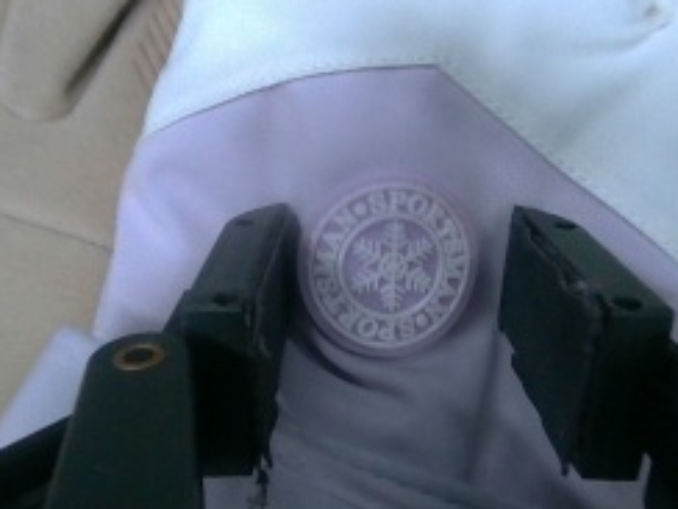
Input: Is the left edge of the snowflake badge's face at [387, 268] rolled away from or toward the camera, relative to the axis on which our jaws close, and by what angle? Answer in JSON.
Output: {"direction": "away", "degrees": 1}
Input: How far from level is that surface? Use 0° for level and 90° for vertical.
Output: 15 degrees.
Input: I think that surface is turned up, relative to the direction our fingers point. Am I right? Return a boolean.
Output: True
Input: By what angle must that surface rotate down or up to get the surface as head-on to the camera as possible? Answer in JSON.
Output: {"turn": "down", "degrees": 1}
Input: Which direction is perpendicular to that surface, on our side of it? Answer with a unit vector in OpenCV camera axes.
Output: x=-0.01, y=-0.03, z=-1.00
